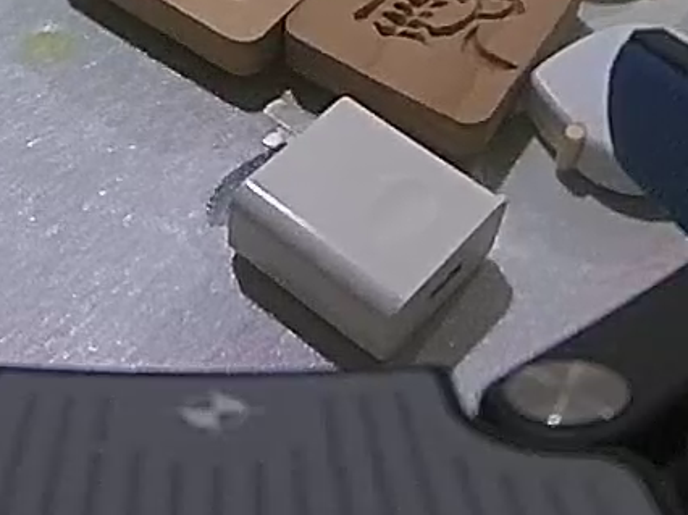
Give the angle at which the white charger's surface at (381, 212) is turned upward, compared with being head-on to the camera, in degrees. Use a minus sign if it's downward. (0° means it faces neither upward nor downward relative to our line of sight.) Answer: 34
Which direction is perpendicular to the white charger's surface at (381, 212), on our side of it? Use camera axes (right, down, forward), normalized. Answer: [0.08, -0.52, -0.85]
